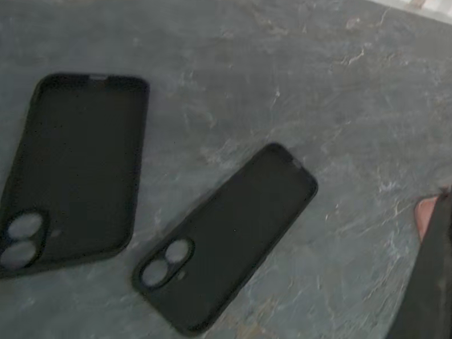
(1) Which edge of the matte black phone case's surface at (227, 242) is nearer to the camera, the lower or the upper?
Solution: Lower.
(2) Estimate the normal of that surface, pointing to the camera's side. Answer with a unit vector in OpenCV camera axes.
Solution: x=0.25, y=-0.38, z=-0.89
